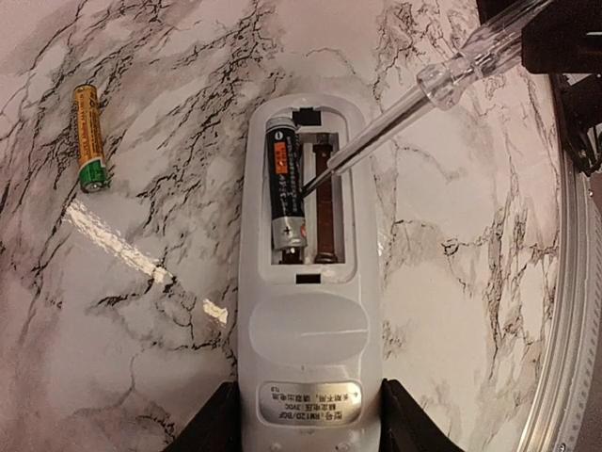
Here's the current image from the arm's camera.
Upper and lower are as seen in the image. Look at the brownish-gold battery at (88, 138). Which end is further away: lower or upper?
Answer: upper
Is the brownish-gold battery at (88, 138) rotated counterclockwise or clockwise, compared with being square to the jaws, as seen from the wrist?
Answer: CCW
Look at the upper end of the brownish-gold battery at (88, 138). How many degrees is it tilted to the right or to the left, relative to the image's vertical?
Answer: left by 6 degrees
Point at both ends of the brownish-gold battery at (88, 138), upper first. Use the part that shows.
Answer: (84, 84) and (95, 191)
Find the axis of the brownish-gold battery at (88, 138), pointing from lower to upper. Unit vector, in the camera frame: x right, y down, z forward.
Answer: [-0.33, -0.94, 0.11]
